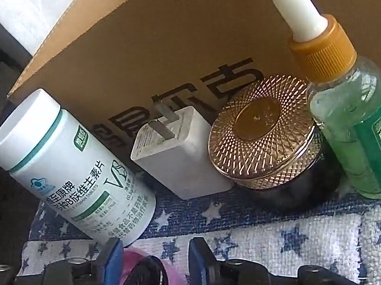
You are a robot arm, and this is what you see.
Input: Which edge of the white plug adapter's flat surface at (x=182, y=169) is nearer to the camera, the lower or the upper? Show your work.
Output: Normal (right, down, forward): (-0.16, 0.77, -0.62)
Result: upper
